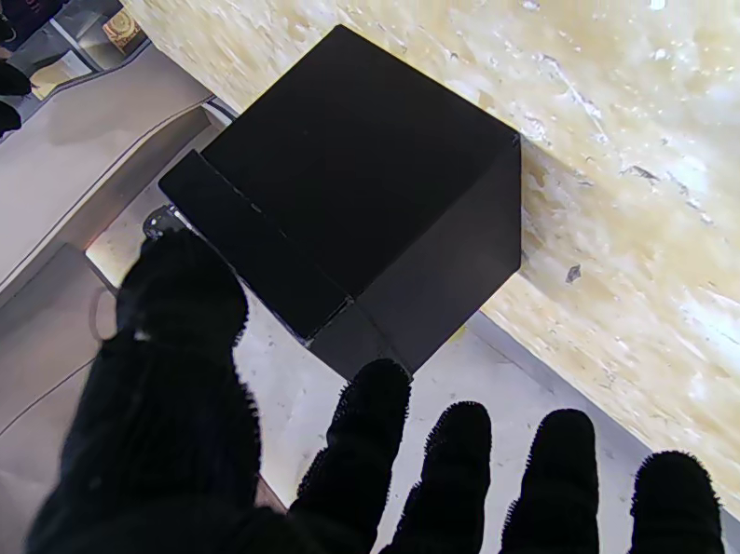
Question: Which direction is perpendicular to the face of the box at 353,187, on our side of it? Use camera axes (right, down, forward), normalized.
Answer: [-0.24, -0.44, -0.87]

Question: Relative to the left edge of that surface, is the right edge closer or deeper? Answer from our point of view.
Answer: closer

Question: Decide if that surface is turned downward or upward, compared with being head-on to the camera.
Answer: upward

